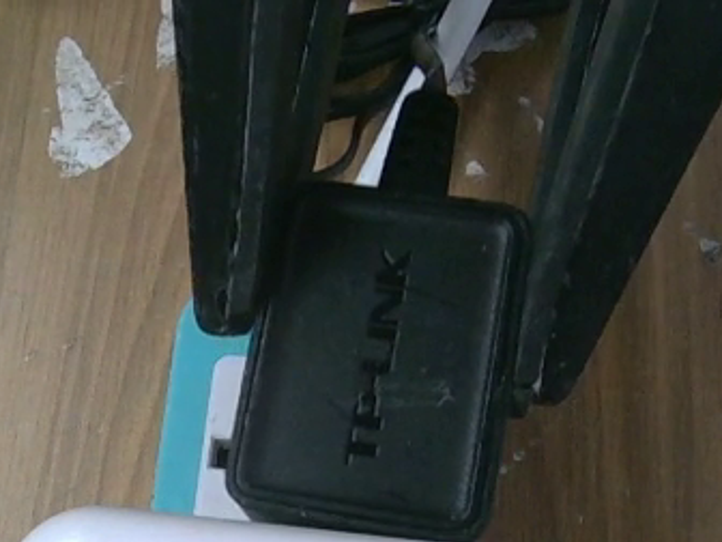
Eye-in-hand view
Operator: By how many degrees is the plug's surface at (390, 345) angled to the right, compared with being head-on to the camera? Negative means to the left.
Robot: -1
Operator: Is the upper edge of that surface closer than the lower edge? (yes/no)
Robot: no
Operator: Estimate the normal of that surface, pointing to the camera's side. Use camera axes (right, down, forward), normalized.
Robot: [-0.05, -0.39, -0.92]
